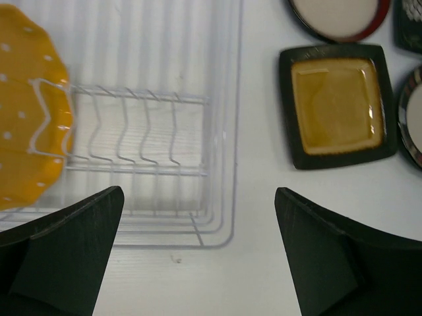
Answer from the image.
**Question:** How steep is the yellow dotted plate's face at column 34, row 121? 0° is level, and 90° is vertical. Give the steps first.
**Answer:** Normal (right, down, forward): x=1.00, y=0.02, z=-0.07
Up: x=0.18, y=-0.05, z=-0.98
Result: 75 deg

